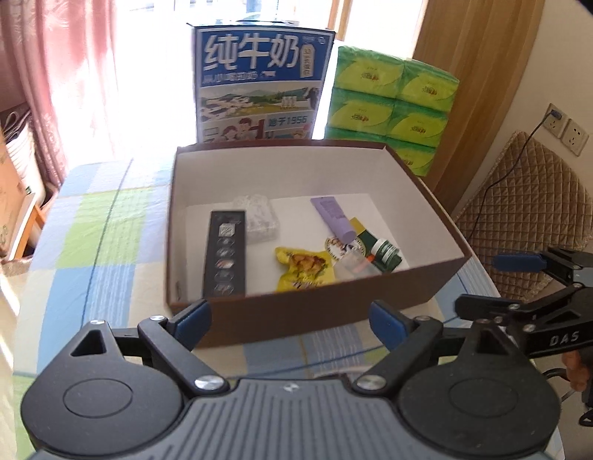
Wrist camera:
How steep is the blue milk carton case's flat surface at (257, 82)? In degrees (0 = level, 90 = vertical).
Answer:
89 degrees
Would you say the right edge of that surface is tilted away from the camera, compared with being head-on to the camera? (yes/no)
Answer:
Yes
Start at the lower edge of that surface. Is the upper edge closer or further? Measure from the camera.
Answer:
Closer
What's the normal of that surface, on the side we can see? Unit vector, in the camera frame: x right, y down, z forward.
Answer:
[0.47, 0.70, -0.54]
